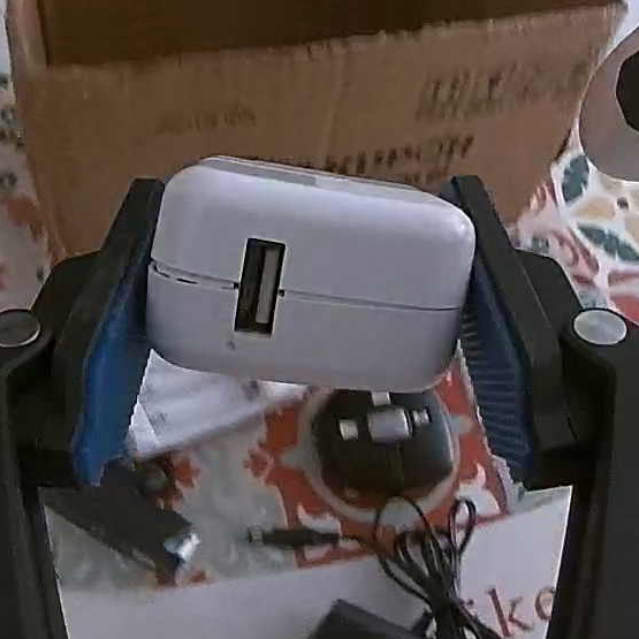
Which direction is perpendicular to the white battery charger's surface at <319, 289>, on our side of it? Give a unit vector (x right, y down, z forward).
[0.09, 0.29, -0.95]
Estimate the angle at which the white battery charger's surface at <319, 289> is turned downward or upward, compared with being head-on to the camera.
Down by 15°
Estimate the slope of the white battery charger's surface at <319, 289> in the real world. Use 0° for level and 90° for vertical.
43°
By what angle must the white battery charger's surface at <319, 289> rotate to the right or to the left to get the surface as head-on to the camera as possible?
Turn it left by 5°
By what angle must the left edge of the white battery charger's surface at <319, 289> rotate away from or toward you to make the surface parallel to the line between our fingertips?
Turn it away from me by 3°
